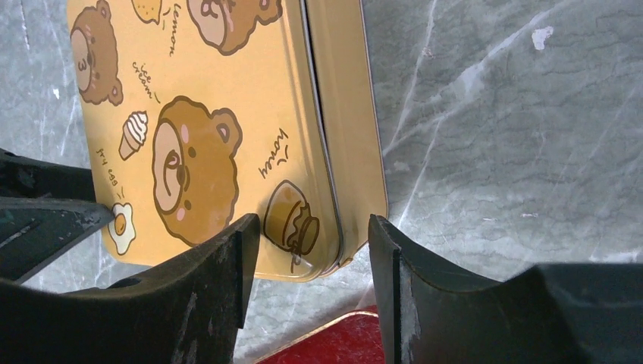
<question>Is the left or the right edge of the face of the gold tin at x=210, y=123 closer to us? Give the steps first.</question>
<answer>Normal (right, down, forward): x=-0.53, y=0.14, z=-0.84
Result: right</answer>
